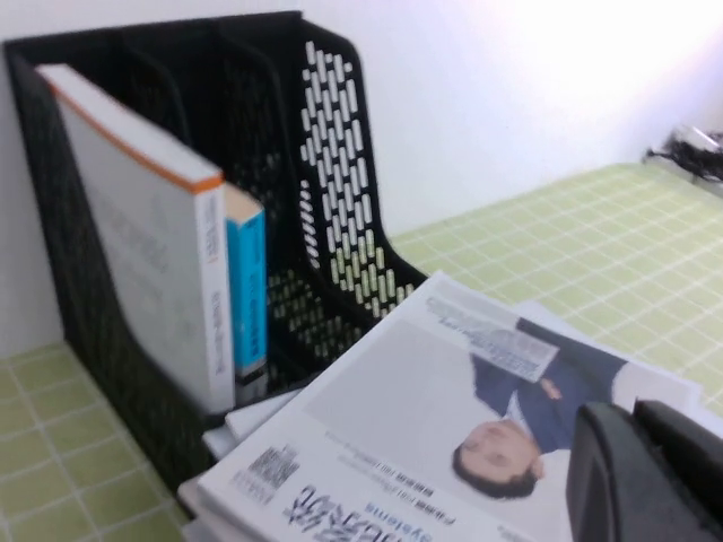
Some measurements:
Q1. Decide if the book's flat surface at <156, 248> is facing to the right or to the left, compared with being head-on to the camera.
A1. left

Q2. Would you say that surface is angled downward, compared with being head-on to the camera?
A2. yes

